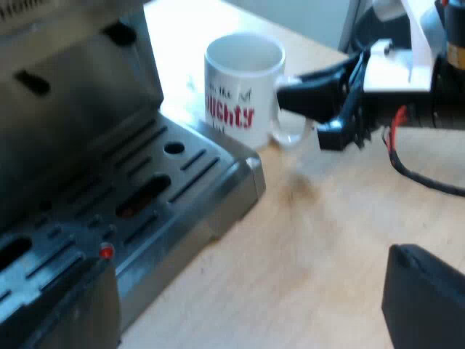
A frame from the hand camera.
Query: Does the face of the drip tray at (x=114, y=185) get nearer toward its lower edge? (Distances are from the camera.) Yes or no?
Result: yes
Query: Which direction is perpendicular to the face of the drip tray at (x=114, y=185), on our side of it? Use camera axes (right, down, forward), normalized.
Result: [0.05, -0.67, -0.74]
